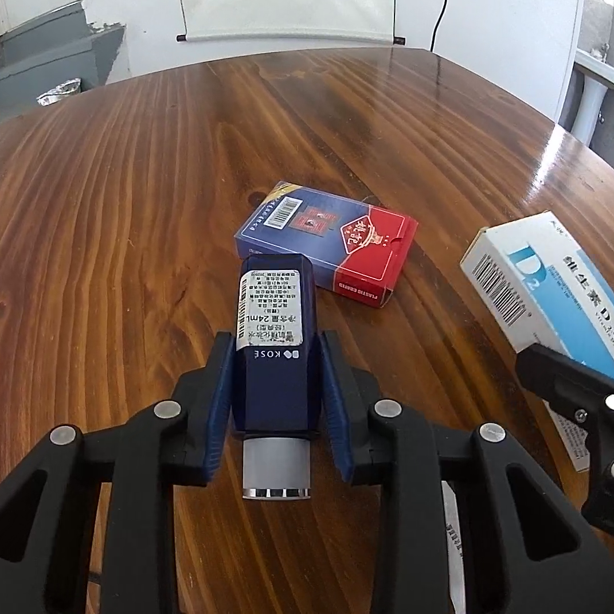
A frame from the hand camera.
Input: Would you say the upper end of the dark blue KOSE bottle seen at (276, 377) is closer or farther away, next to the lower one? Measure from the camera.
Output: Farther away.
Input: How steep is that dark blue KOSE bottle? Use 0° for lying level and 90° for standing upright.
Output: 11°.
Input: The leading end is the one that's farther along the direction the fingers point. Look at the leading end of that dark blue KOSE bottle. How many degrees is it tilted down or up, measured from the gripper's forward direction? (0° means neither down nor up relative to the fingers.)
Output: Up by 41°.
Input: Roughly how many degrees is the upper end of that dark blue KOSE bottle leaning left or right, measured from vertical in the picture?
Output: Left by 1°.
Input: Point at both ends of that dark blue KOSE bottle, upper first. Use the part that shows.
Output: (275, 254) and (278, 499)
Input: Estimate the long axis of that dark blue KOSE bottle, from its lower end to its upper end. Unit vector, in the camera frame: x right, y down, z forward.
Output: [-0.06, -0.91, 0.41]
